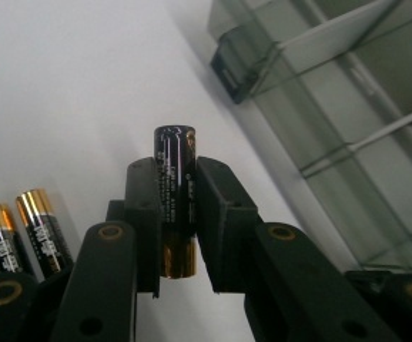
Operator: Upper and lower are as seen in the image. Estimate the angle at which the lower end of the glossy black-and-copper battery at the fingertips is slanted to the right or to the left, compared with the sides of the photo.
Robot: 3 degrees right.
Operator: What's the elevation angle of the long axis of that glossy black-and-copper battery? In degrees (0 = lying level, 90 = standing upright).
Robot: 12 degrees.
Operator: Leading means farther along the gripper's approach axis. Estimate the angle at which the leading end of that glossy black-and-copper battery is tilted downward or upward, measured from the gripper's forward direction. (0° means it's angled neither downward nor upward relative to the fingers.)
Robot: 70 degrees up.
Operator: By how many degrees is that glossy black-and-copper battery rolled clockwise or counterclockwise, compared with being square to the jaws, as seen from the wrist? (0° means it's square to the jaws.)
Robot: 3 degrees CCW.
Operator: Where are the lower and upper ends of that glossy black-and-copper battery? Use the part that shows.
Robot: 180,277 and 173,125
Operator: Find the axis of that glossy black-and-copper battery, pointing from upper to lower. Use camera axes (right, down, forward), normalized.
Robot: (0.05, 1.00, -0.03)
